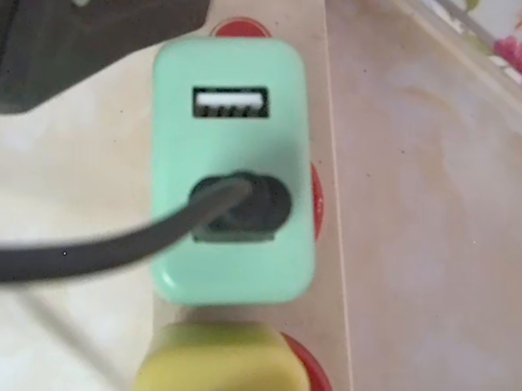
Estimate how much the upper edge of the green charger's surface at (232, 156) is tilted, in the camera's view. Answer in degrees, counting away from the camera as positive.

6

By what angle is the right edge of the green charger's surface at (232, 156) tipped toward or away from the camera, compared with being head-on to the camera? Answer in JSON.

{"direction": "away", "degrees": 6}

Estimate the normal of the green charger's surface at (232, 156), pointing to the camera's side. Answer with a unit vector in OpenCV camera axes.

[0.15, -0.05, -0.99]

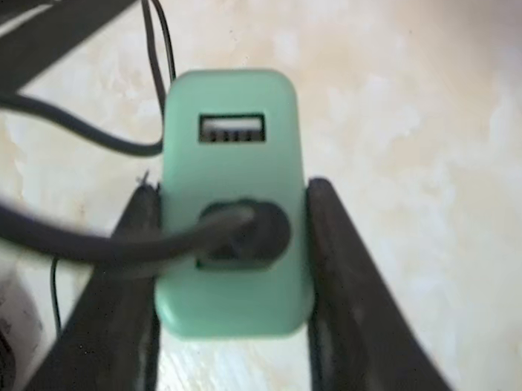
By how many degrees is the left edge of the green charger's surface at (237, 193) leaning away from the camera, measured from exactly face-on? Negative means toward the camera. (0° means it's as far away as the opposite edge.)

0

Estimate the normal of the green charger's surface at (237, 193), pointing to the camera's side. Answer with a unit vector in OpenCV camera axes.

[0.03, -0.18, -0.98]

